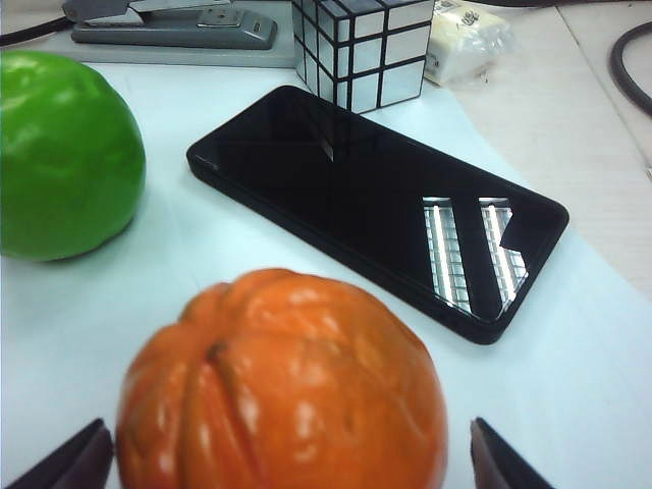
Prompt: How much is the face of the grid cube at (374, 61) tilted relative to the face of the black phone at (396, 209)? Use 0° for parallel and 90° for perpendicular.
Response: 89 degrees

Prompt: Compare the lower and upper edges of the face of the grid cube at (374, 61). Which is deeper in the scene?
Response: the lower edge

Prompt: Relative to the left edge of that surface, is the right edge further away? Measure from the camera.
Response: yes

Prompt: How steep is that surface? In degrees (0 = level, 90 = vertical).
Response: 89 degrees

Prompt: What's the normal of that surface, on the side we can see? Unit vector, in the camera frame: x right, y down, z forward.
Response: [0.42, 0.69, -0.59]

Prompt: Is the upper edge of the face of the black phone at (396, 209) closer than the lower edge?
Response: no

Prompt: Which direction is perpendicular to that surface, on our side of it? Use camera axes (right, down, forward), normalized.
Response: [-0.02, -0.62, -0.79]

